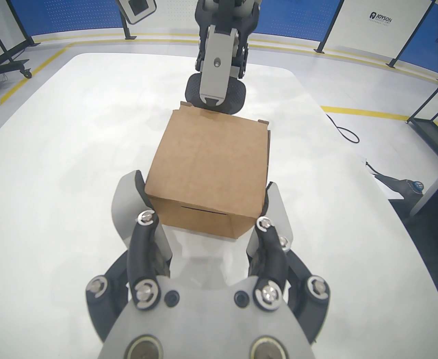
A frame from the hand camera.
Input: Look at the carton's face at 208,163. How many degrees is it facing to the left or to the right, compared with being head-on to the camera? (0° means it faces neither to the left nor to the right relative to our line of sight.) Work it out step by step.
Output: Normal (right, down, forward): x=0.13, y=-0.50, z=-0.86
Result: to the right by 5 degrees
